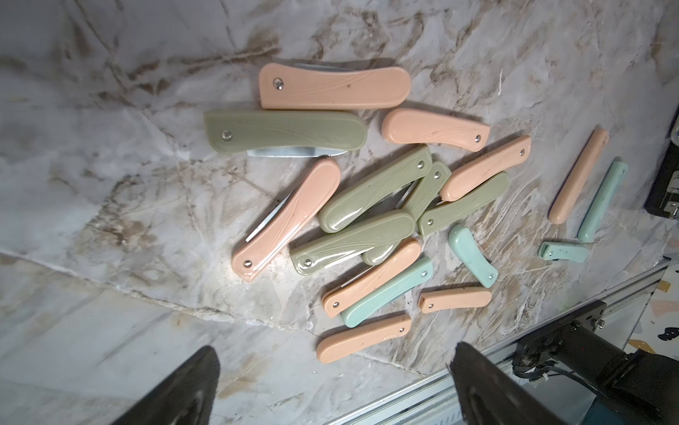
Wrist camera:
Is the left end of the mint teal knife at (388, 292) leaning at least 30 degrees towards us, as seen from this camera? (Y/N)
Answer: N
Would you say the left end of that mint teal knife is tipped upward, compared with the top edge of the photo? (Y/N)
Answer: N
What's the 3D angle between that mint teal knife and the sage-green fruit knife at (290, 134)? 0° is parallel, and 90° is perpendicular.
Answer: 23 degrees
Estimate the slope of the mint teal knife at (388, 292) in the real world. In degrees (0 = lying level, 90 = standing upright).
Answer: 1 degree
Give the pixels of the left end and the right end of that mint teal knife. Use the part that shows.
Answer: (343, 321) and (433, 263)
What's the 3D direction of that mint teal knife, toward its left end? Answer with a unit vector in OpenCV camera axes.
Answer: [-0.87, 0.46, -0.20]
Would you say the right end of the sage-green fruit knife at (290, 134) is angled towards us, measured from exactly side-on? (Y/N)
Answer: N
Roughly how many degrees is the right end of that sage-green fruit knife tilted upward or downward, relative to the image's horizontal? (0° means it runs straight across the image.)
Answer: 1 degree down
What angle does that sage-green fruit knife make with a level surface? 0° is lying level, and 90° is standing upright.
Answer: 1 degree
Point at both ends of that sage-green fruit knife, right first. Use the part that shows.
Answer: (366, 135) and (205, 133)
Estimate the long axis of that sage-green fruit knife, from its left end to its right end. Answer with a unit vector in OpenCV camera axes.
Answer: [0.94, -0.08, 0.33]
